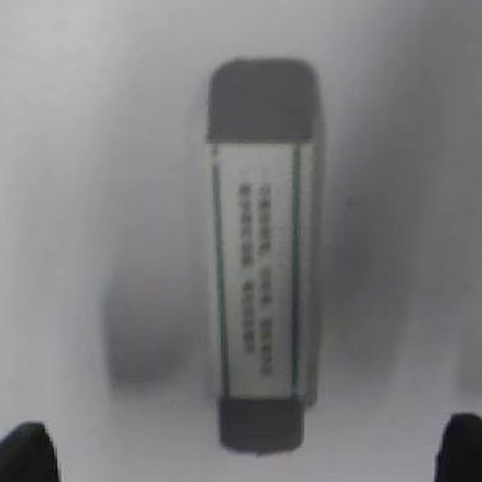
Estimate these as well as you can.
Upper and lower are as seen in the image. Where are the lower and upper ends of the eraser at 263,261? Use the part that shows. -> 262,453 and 265,60
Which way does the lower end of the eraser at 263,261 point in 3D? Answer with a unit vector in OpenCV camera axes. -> x=0.01, y=0.92, z=0.38
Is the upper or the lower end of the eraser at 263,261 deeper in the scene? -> the lower end
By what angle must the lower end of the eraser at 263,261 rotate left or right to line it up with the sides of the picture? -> 0°
